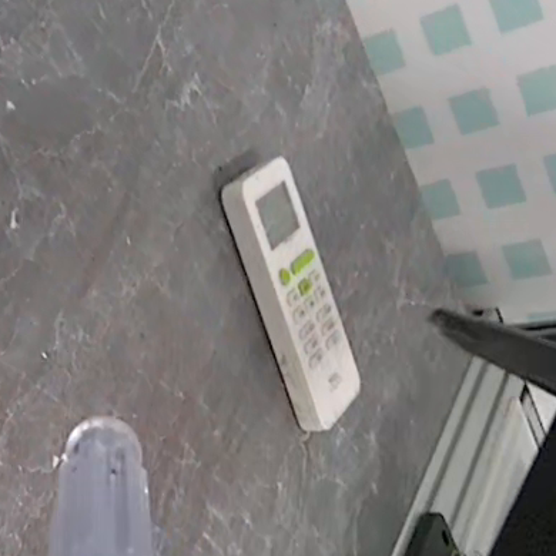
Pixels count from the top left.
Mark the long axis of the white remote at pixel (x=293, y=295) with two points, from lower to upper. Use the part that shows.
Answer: (x=338, y=425) and (x=250, y=166)
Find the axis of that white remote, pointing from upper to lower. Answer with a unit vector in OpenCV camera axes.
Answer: x=0.33, y=0.92, z=0.22
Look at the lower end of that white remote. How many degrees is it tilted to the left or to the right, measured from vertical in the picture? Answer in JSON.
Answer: {"direction": "right", "degrees": 19}
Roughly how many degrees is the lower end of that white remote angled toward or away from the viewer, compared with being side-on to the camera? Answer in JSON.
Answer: {"direction": "away", "degrees": 14}
